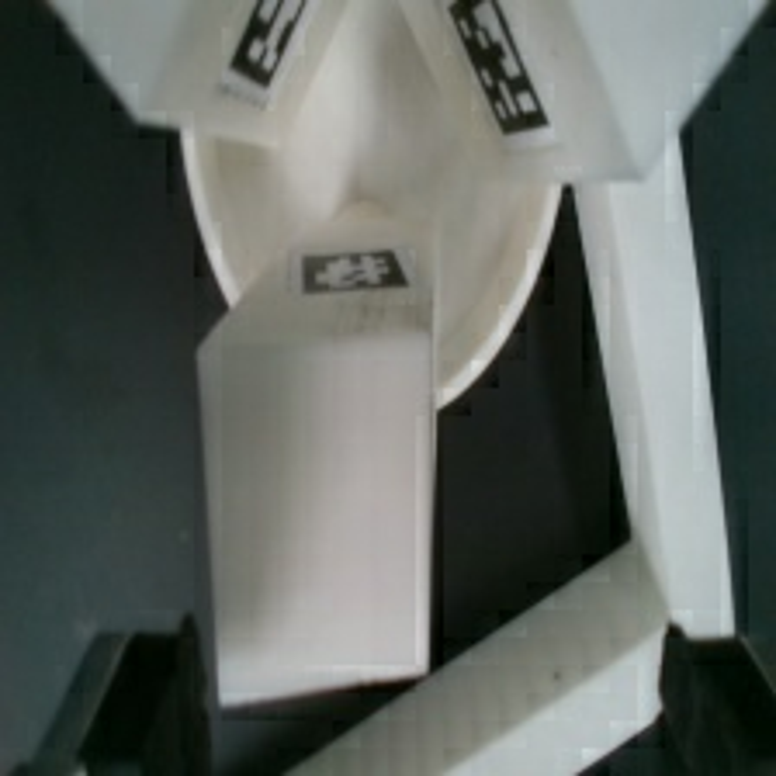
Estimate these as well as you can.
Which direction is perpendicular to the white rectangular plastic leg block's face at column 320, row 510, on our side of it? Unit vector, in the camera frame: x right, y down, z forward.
(0.08, 0.31, -0.95)
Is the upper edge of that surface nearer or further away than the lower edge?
nearer
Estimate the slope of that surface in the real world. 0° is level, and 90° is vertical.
3 degrees
